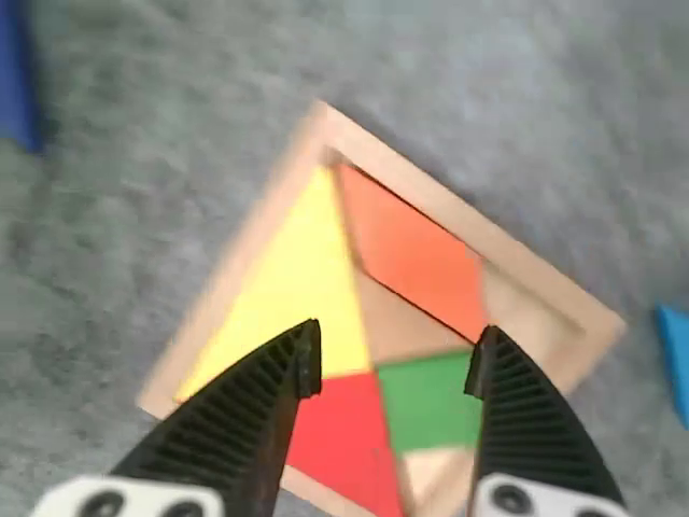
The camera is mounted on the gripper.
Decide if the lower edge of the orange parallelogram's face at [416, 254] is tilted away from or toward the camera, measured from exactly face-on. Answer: Away
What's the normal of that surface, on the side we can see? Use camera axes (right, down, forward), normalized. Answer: (-0.01, 0.27, -0.96)
